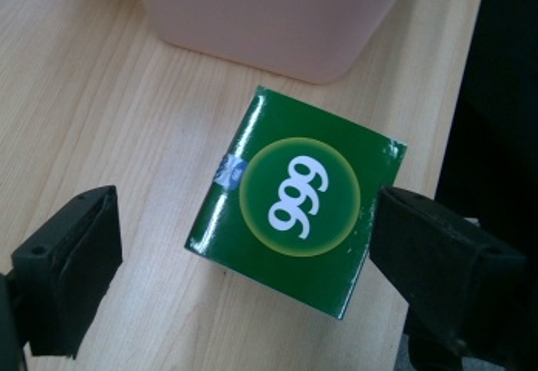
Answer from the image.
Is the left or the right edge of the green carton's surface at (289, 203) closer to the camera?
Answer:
left
